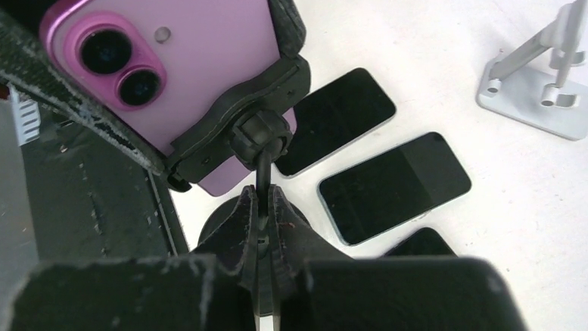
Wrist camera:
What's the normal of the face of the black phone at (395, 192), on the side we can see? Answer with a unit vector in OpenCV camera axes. [0.04, -0.28, -0.96]
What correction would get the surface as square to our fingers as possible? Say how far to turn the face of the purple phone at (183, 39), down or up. Turn it up by 1 deg.
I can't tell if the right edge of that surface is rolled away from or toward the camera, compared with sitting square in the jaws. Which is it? Away from the camera.
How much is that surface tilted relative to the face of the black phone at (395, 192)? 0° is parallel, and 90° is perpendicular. 76 deg.
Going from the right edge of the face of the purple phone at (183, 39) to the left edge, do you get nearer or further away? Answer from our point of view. Nearer.
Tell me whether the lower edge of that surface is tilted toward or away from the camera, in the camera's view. Away from the camera.
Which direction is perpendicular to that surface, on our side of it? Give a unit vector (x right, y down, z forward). [0.66, 0.62, -0.42]
